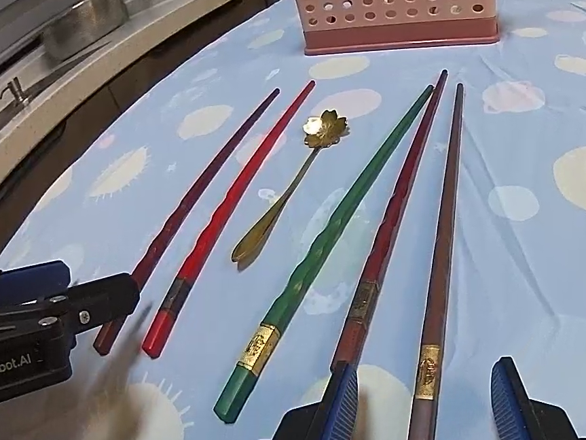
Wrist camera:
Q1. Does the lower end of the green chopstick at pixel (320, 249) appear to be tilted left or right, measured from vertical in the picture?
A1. Left

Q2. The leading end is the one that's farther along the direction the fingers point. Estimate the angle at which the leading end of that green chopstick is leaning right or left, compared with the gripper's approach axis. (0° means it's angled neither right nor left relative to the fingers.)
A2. 22° right

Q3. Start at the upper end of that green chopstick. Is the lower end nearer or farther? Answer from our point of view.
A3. Nearer

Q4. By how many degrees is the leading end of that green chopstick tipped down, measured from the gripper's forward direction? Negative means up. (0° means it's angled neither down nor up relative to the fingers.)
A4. -35

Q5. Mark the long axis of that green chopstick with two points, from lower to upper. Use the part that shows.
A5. (220, 420) and (433, 85)

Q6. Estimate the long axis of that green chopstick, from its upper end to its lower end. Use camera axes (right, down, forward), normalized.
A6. x=-0.49, y=0.66, z=-0.57

